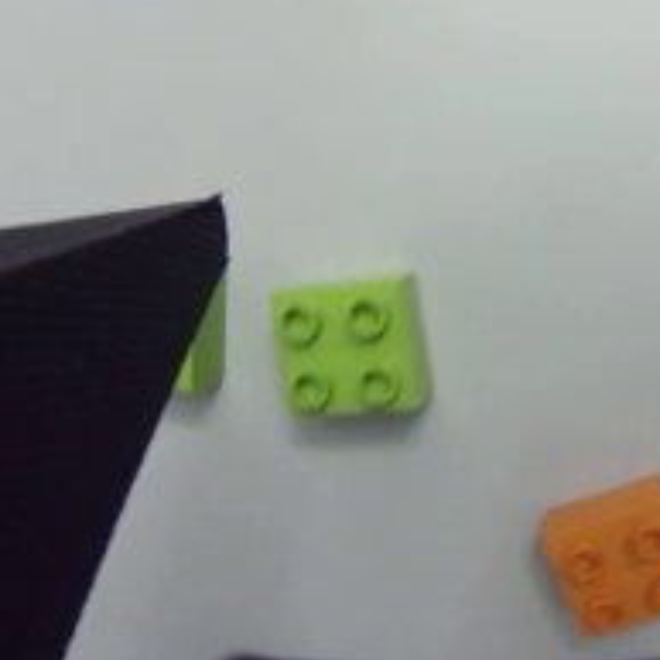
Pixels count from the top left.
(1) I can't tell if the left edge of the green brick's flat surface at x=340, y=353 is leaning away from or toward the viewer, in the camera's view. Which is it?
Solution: Away.
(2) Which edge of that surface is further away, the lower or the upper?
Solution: Lower.
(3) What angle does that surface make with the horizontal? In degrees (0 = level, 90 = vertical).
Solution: 4°.
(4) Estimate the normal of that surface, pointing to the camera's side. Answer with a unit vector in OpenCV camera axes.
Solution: (-0.24, 0.11, -0.96)
